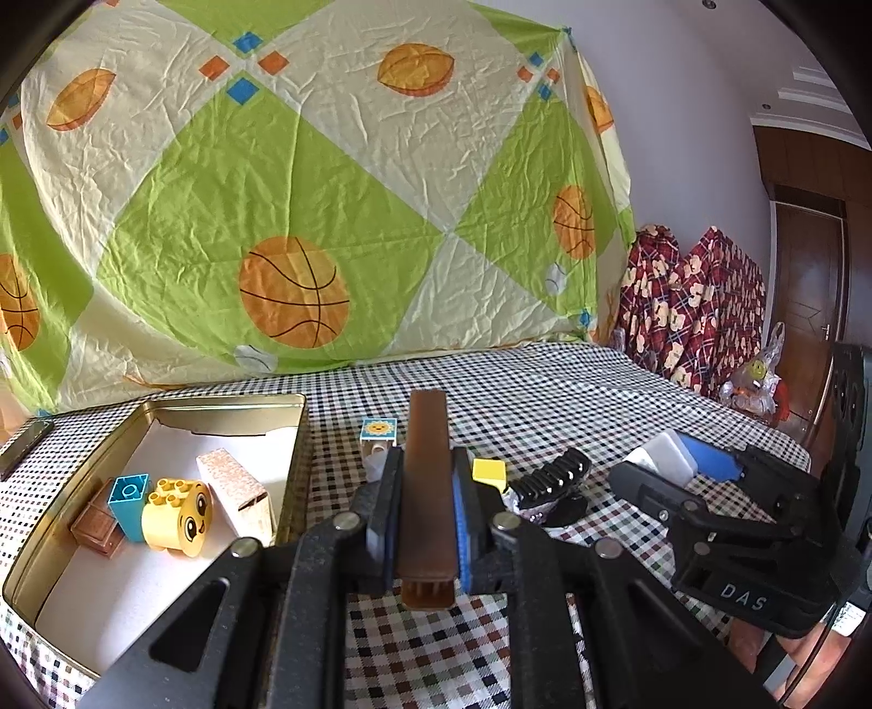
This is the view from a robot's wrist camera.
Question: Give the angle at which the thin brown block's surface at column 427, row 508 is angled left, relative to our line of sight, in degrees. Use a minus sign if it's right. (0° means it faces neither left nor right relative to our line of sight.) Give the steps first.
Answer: Normal (right, down, forward): [0.03, -0.88, -0.47]
Result: -1

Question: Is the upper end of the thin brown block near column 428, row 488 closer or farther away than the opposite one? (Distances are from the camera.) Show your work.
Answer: Ends: upper column 430, row 389; lower column 425, row 587
Axis, lower to upper (right, down, forward): [0.00, -0.45, 0.89]
Result: Farther away

